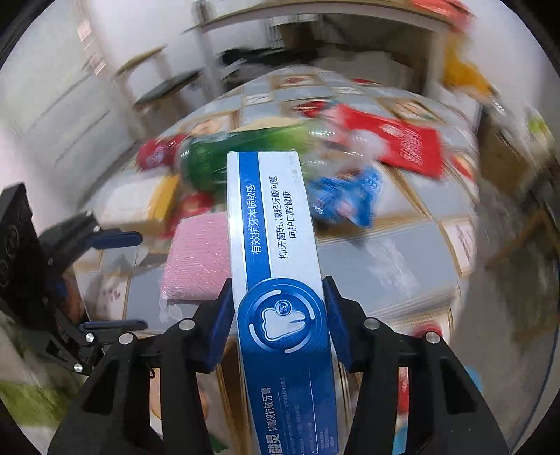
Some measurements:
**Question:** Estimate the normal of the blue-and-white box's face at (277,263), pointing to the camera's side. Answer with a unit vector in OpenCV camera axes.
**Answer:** (0.12, -0.34, -0.93)

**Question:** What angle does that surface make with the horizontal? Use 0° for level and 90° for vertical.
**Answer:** 21 degrees

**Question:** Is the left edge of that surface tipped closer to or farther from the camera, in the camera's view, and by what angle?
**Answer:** 6 degrees closer

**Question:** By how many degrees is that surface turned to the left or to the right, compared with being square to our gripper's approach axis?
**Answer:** 7 degrees right

